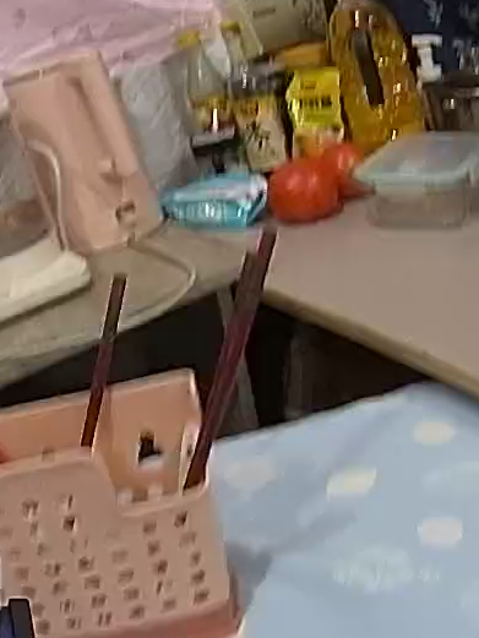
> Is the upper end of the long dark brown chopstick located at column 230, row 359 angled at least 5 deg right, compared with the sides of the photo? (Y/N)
Y
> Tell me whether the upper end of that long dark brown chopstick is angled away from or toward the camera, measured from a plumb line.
Away from the camera.
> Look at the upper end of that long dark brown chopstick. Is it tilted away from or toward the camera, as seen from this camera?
Toward the camera.
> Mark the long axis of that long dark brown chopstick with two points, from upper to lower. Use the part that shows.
column 267, row 225 and column 188, row 491
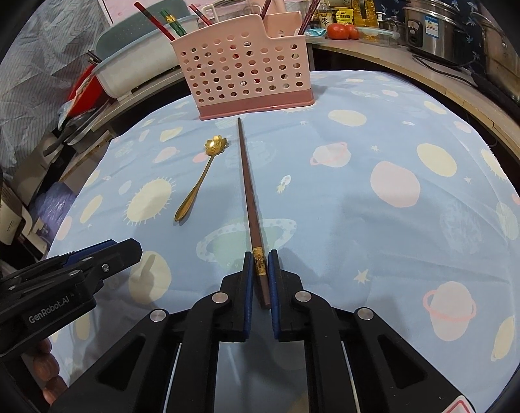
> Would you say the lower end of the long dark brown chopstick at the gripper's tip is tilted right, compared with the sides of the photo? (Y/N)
Y
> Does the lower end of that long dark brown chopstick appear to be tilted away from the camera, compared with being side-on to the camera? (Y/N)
N
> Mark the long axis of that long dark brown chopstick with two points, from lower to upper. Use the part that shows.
column 267, row 308 and column 238, row 117
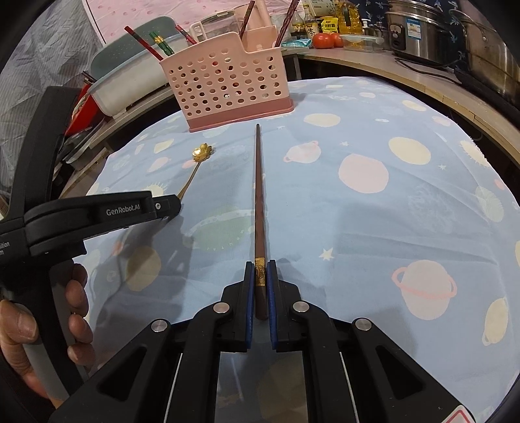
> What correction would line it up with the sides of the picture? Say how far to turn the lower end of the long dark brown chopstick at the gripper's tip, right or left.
Turn it left by 1 deg.
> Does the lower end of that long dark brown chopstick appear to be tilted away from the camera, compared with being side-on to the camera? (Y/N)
N
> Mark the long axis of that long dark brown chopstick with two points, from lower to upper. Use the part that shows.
column 261, row 320 and column 258, row 124
